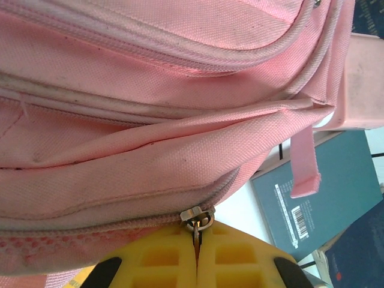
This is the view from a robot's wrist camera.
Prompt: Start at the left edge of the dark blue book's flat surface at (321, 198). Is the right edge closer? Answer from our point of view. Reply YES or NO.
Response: NO

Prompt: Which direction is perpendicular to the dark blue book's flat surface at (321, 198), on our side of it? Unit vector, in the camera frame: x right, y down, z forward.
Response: (0.33, -0.03, -0.94)

